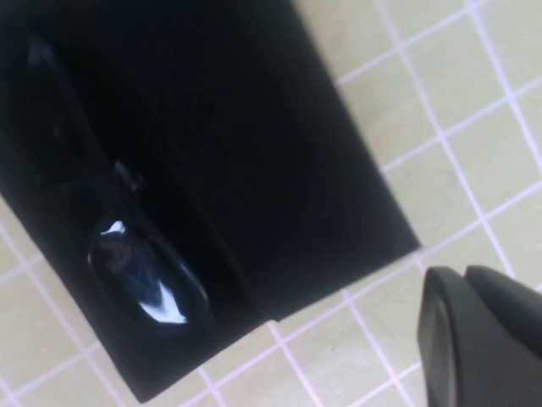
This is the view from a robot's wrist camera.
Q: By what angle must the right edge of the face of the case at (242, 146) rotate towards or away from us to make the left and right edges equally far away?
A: 0°
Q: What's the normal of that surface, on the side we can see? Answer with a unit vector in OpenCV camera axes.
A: [0.05, 0.18, -0.98]
